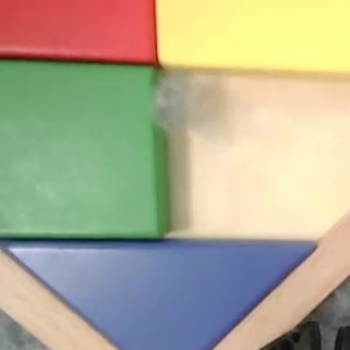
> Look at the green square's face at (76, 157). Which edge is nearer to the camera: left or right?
right
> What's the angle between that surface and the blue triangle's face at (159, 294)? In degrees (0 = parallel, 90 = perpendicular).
1°
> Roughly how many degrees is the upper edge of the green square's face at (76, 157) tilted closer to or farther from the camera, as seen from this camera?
3° farther
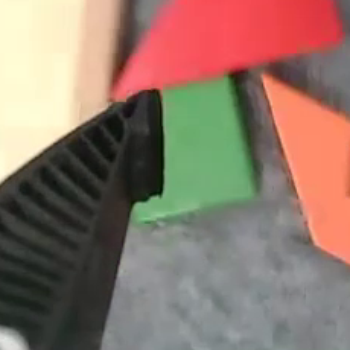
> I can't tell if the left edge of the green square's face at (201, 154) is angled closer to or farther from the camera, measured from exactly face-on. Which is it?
farther
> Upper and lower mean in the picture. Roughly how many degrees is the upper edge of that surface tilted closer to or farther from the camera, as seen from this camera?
4° closer
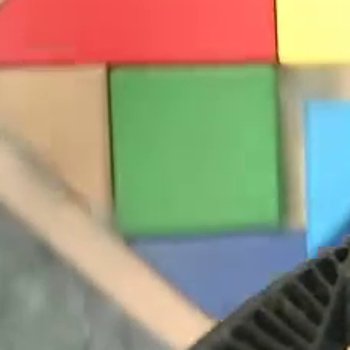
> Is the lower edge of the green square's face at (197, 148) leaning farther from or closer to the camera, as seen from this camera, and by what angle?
2° closer
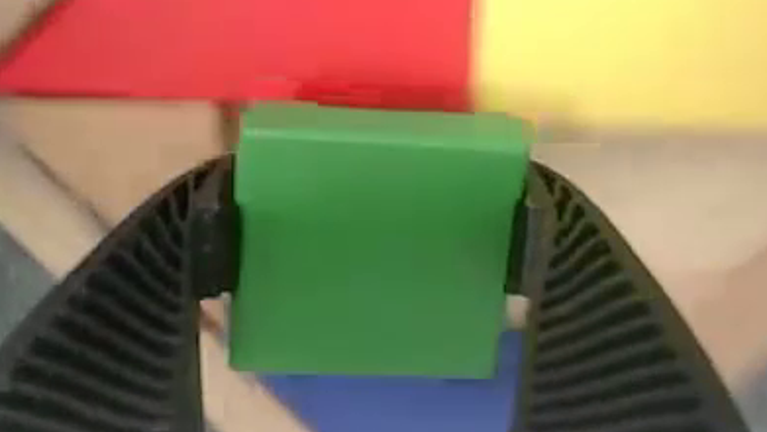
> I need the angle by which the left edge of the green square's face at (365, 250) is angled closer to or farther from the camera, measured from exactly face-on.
0°
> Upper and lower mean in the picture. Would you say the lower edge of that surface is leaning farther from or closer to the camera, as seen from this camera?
farther
